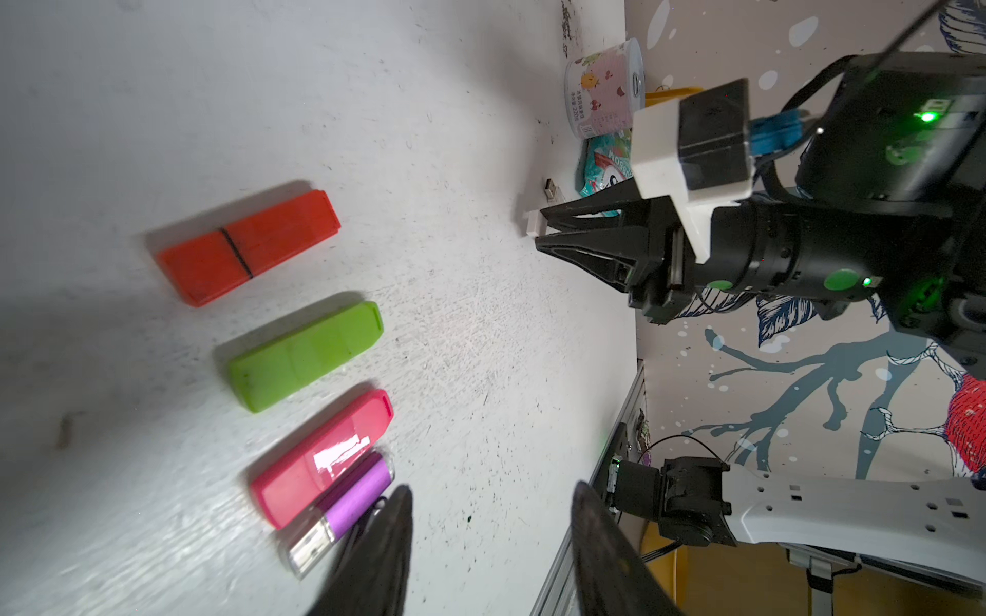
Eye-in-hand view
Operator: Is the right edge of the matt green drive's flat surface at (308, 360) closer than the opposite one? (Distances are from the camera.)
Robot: no
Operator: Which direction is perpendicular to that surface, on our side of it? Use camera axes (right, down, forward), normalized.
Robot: [0.83, 0.02, -0.56]
